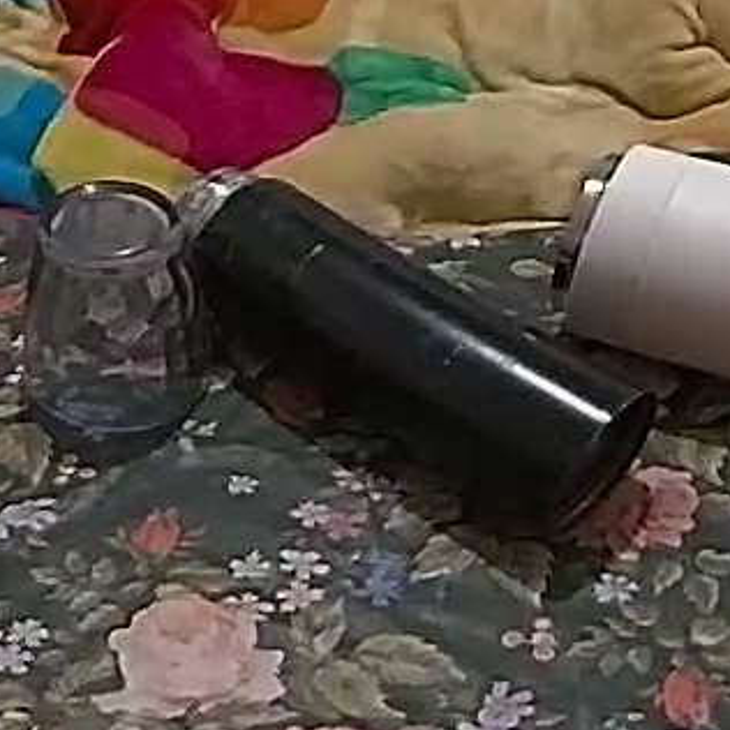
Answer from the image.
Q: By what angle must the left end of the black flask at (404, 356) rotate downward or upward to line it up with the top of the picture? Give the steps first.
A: Ends: left (198, 208); right (617, 490)
Result: Turn it 34° downward
